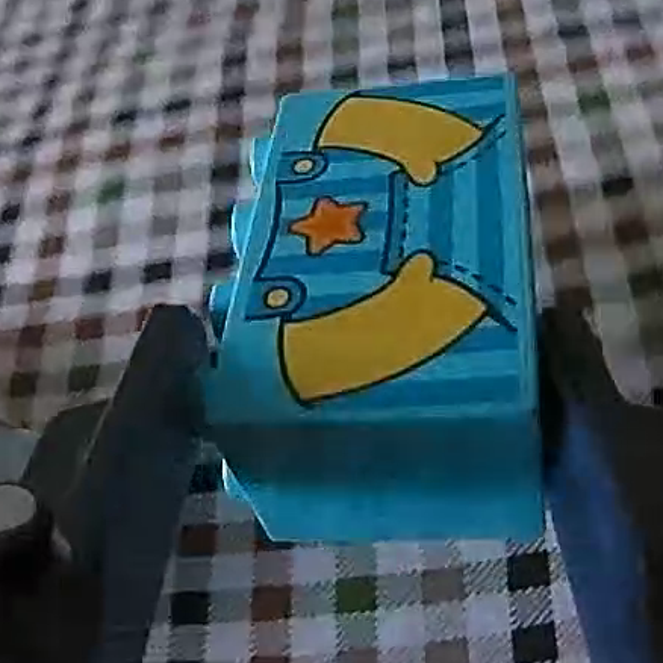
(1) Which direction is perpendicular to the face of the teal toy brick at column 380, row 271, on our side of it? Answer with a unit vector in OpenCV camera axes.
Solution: [-0.18, -0.62, -0.76]
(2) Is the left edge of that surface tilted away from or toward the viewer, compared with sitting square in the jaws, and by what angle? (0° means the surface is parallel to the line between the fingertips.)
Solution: away by 10°
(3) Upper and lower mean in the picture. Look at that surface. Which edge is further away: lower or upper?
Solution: upper
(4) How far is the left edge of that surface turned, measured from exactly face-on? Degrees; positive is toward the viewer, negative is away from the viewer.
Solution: -11
